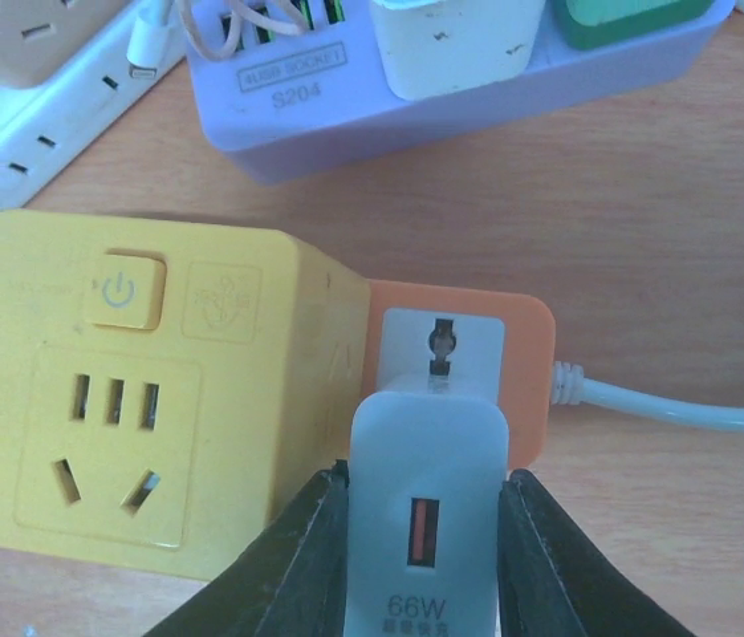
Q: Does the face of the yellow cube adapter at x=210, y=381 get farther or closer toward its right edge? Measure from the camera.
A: closer
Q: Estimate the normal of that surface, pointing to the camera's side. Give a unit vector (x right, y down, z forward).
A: x=-0.17, y=-0.05, z=-0.98
